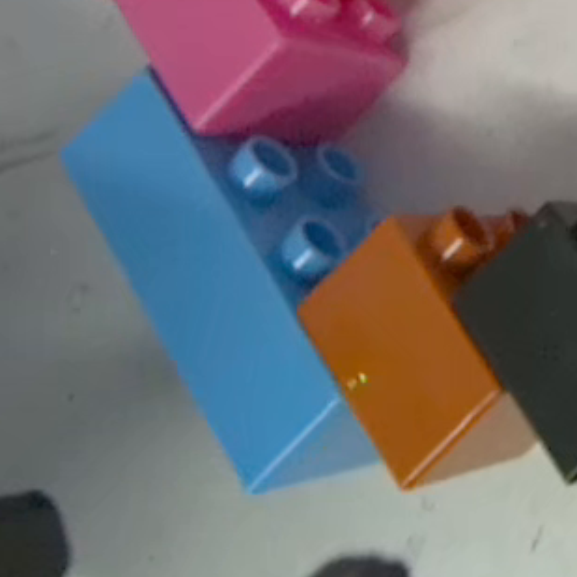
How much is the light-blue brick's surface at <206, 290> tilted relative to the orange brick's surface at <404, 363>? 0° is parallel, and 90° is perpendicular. 2 degrees
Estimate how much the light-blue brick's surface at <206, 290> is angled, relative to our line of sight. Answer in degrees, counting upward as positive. 1
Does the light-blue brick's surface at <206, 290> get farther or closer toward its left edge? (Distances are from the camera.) Farther
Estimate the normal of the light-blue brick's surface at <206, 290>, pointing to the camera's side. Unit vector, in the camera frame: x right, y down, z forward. [-0.65, 0.00, -0.76]
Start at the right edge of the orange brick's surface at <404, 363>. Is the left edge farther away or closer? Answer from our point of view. Farther away
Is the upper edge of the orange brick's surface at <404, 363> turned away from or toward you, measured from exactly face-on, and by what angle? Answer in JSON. {"direction": "toward", "degrees": 4}
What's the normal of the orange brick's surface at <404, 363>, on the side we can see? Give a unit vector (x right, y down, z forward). [-0.63, 0.01, -0.78]
